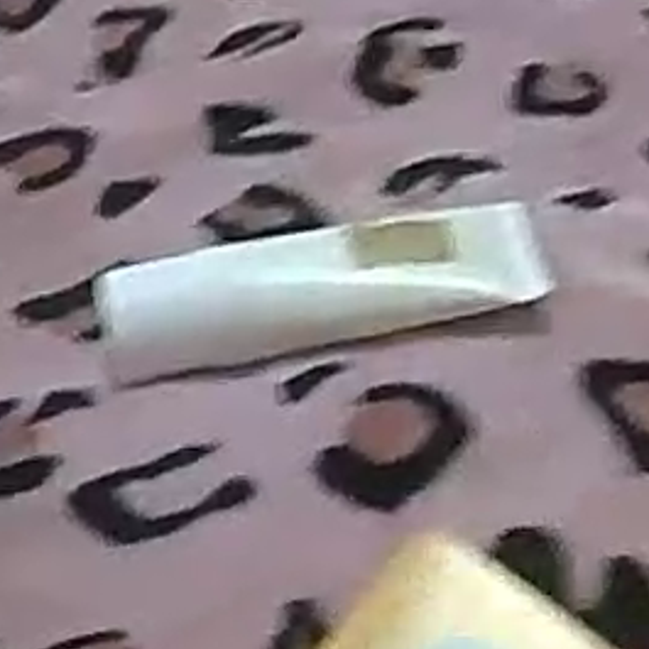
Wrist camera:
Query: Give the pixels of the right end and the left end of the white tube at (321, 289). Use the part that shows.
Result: (545, 252) and (97, 331)
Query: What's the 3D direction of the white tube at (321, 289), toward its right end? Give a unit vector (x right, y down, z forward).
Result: x=0.98, y=-0.18, z=-0.04
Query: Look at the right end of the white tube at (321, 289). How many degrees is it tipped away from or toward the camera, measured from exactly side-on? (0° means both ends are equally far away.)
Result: Toward by 2 degrees.
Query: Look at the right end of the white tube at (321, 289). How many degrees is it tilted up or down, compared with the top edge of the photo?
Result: Up by 10 degrees.
